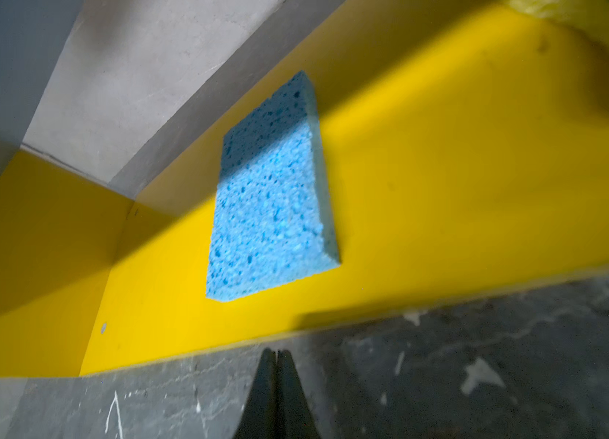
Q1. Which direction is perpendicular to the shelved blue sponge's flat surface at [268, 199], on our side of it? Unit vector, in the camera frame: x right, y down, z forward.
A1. (-0.56, -0.38, -0.74)

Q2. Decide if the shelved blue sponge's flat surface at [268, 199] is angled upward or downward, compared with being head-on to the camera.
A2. Upward

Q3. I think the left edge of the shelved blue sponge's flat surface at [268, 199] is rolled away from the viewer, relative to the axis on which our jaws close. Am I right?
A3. Yes

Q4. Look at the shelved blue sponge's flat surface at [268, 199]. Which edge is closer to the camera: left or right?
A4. The right edge

